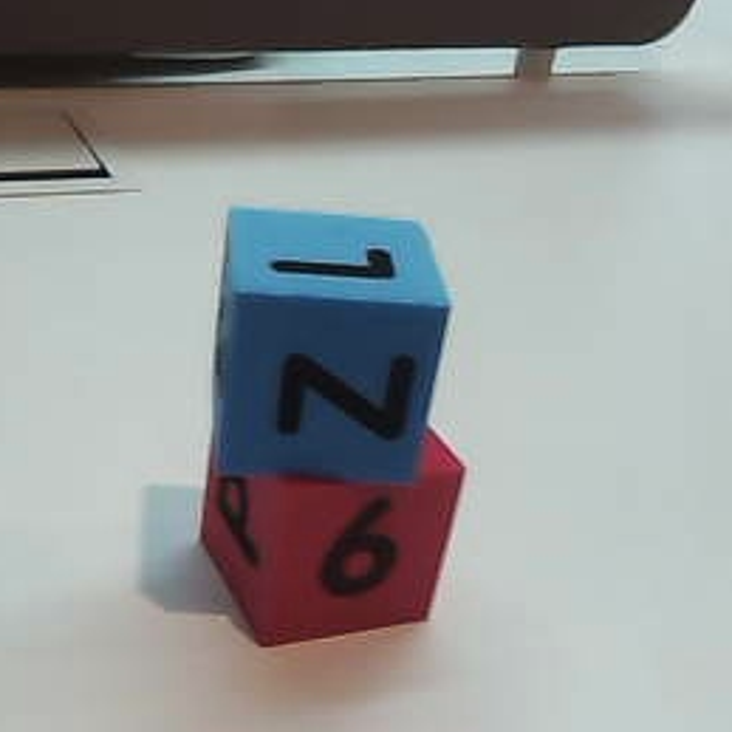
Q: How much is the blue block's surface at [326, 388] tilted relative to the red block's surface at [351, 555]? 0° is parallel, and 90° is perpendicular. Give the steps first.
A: Normal (right, down, forward): [0.10, 0.49, -0.86]
Other normal: [0.42, 0.49, -0.77]
Result: 19°
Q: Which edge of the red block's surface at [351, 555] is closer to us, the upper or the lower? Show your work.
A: Normal (right, down, forward): [0.42, 0.49, -0.77]
Result: upper
